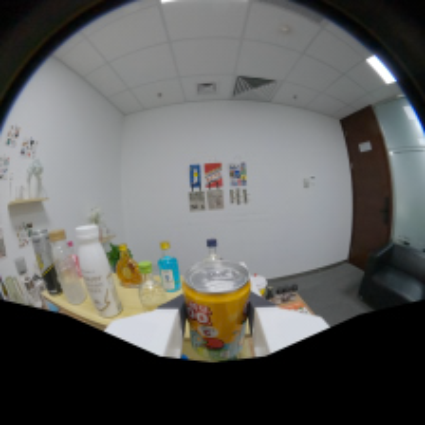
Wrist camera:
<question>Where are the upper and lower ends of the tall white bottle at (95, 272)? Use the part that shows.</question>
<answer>(86, 225) and (112, 316)</answer>
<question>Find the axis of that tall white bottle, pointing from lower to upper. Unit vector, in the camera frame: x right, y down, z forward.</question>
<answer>[-0.12, -0.99, -0.03]</answer>
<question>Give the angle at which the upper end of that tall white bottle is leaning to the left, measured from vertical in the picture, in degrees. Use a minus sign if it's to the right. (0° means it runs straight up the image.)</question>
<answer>16</answer>
